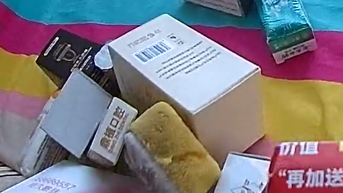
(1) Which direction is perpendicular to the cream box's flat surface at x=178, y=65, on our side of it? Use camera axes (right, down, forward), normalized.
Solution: [-0.18, -0.76, -0.62]
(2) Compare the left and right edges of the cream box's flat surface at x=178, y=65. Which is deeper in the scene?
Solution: the left edge
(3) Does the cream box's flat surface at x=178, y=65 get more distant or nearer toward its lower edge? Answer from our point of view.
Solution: nearer
